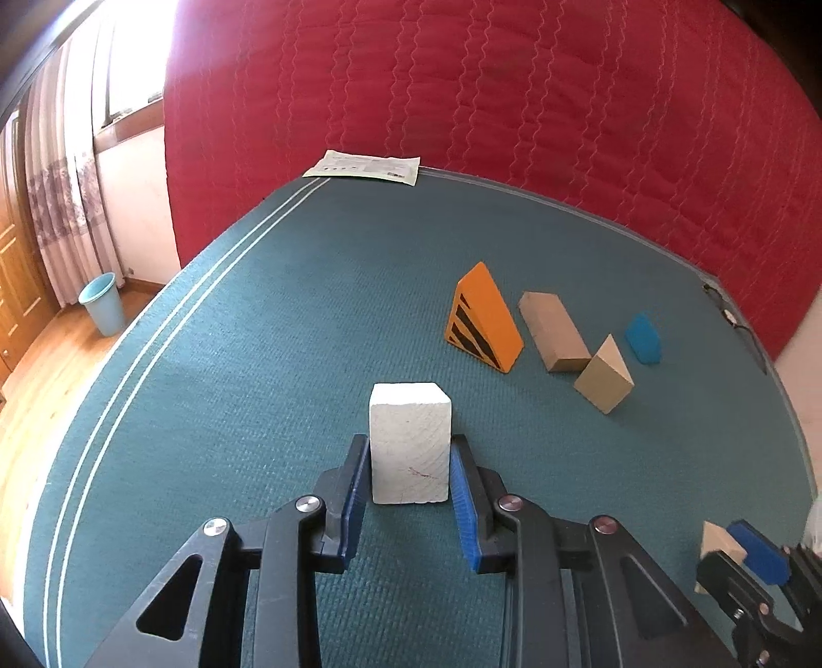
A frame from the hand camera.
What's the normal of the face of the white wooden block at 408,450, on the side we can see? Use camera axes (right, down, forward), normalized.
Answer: x=0.06, y=0.00, z=-1.00
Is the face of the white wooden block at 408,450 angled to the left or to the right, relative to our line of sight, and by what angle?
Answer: Right by 3°
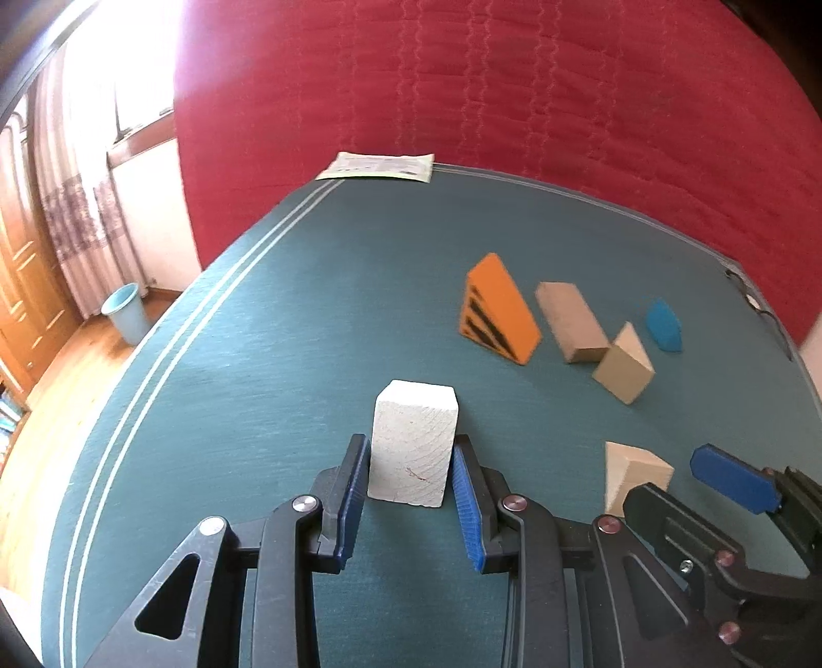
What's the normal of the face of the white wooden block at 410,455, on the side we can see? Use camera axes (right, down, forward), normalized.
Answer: x=-0.09, y=0.05, z=-0.99
